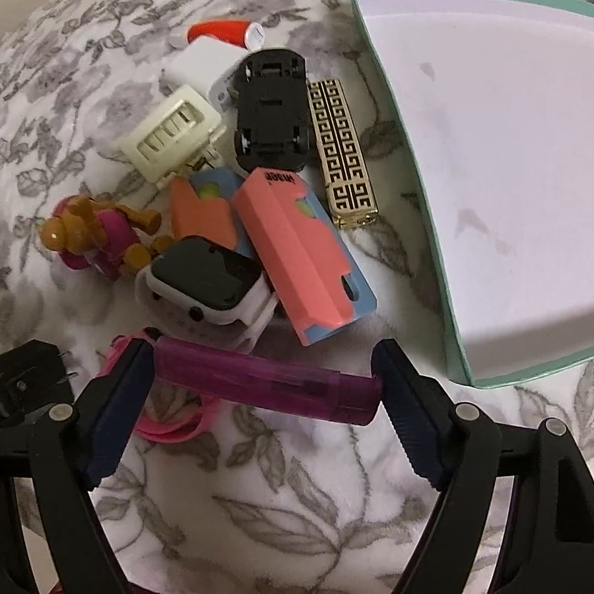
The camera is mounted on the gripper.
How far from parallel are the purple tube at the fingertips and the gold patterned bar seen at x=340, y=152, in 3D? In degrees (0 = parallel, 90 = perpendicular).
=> 72°.
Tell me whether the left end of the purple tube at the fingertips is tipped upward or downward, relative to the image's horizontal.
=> Up.
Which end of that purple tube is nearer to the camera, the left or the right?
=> Right.
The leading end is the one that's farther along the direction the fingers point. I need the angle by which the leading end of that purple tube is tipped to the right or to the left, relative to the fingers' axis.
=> Left by 73°.
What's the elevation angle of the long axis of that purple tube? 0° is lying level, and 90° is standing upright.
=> 3°.
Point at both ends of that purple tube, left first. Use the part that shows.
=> x=151, y=354 and x=379, y=405
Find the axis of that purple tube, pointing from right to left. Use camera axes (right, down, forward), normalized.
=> [-0.98, -0.17, 0.13]
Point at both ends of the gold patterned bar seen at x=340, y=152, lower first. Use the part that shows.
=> x=357, y=226 and x=319, y=78
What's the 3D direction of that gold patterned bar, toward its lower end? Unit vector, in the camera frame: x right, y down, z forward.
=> [0.12, 0.98, -0.17]
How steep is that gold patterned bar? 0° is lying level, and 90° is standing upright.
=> 1°.
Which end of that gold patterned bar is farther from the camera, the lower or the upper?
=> Upper.
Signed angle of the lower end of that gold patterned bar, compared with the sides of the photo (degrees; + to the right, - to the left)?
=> 14
